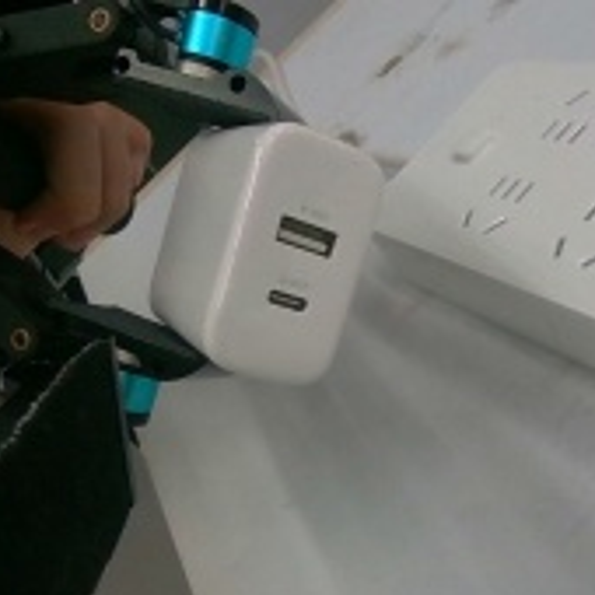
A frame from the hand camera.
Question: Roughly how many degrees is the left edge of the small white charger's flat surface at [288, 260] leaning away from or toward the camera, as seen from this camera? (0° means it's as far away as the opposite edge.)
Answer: 16 degrees toward

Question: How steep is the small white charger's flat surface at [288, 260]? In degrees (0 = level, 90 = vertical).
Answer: 78 degrees

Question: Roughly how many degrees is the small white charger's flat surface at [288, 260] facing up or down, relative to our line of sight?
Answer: 5 degrees down

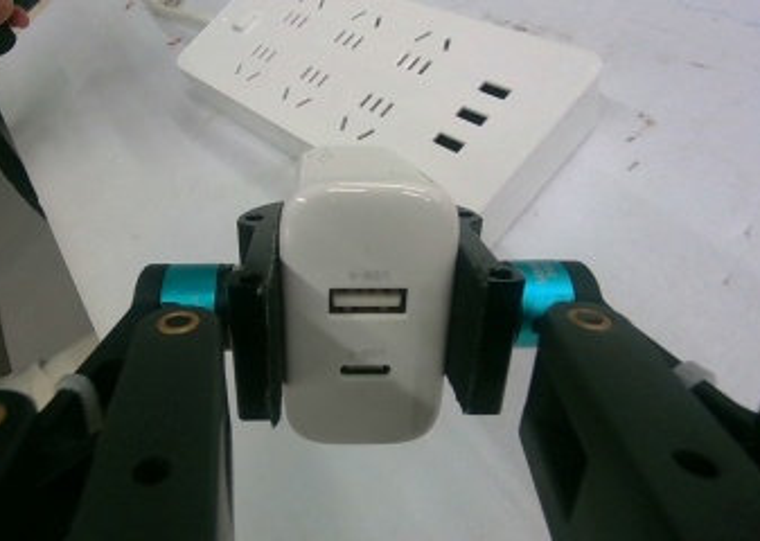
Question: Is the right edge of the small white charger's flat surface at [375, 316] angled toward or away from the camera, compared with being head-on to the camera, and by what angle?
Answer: 5 degrees away

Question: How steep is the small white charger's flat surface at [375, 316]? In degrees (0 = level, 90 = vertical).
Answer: 48 degrees

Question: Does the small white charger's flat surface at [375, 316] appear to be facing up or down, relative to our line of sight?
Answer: down

